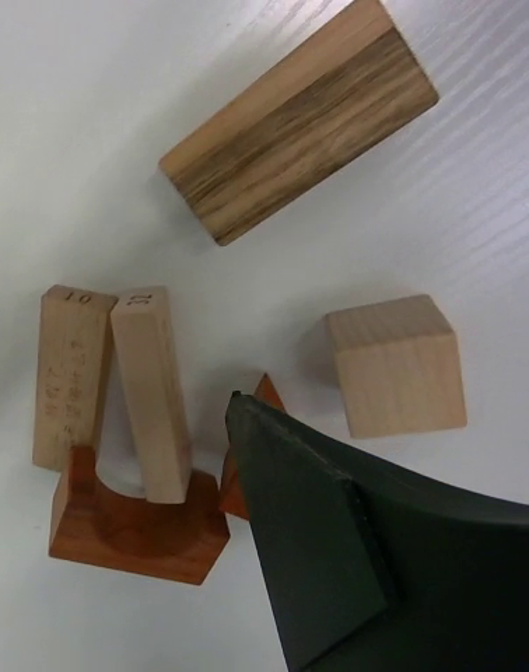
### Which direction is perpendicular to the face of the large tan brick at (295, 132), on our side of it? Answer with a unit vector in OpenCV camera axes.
x=-0.01, y=0.37, z=-0.93

